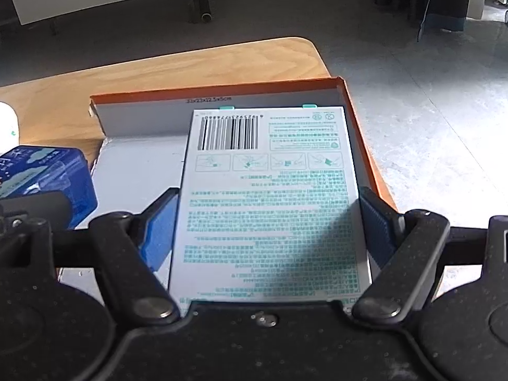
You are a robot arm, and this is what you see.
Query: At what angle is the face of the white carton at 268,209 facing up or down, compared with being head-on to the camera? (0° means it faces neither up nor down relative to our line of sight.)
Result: 31 degrees up.
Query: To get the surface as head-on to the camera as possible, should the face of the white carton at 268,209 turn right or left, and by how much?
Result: Turn it 2 degrees right.
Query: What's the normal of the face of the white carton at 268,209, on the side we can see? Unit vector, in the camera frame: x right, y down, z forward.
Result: [-0.06, -0.55, -0.83]
